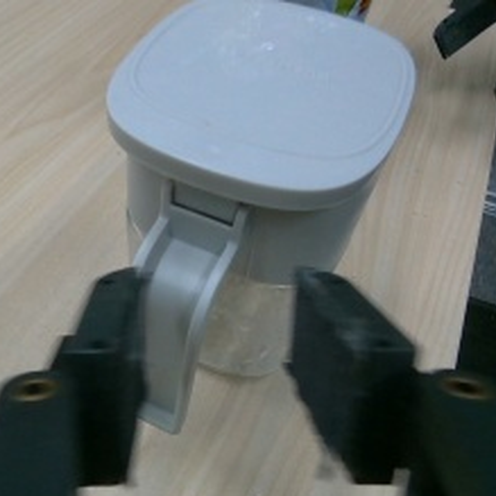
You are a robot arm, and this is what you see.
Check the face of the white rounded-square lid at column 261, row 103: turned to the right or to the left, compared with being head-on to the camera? right
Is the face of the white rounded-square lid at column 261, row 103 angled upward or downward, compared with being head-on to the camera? up
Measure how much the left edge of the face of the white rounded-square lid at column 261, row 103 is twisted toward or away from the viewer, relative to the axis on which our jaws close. 4 degrees toward
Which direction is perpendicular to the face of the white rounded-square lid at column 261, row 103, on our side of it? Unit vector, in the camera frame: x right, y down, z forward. [0.17, -0.61, -0.77]
